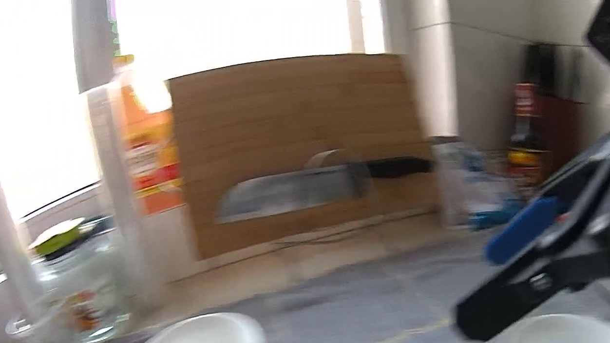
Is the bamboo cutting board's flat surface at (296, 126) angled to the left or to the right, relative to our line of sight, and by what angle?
right by 10 degrees
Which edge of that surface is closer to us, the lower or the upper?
lower
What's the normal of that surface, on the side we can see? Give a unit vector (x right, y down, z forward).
(0.18, -0.31, -0.93)
